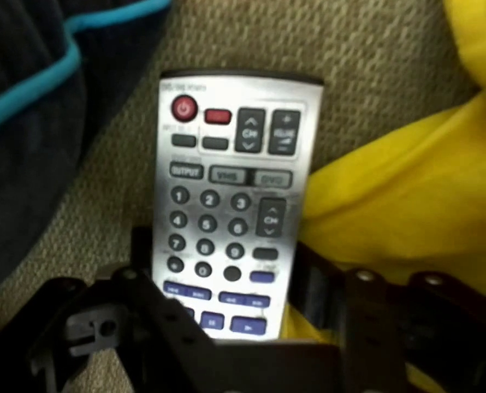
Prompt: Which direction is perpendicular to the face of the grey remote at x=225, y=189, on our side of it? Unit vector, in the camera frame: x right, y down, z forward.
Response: [0.02, 0.30, -0.95]

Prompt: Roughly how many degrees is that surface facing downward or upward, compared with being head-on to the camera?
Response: Down by 17°.

